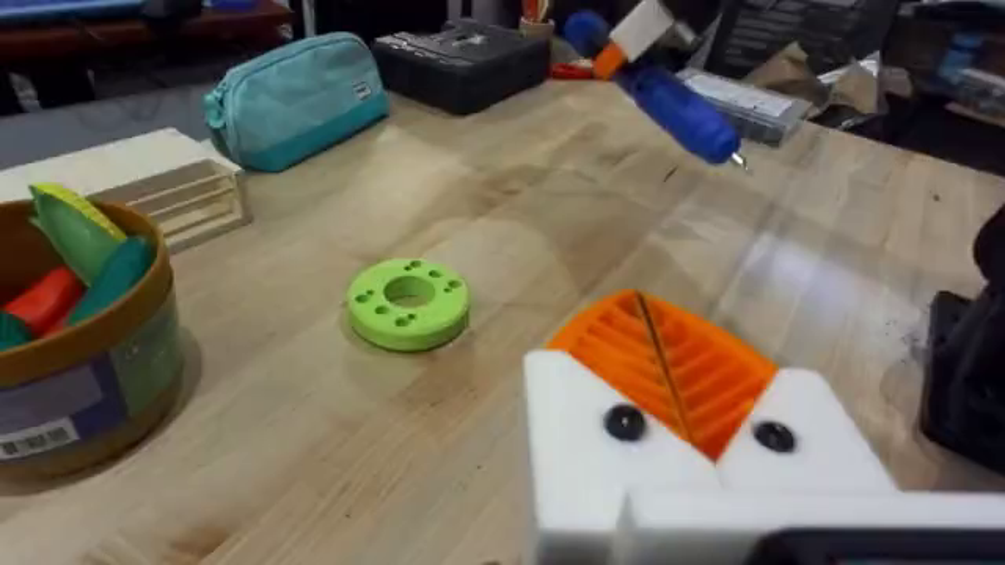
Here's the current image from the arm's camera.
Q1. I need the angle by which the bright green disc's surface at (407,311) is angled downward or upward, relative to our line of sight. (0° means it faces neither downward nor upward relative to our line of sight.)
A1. 49 deg upward

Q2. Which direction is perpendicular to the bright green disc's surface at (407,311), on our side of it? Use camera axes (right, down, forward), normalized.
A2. [0.10, -0.78, -0.61]

